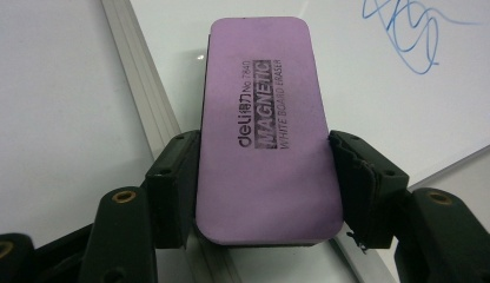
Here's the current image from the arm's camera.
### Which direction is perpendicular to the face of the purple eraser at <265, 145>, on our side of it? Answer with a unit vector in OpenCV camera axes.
x=0.03, y=-0.40, z=-0.91

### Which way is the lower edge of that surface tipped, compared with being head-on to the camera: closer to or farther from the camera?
closer to the camera

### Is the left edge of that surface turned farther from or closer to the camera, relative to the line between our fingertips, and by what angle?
1 degree closer to the camera

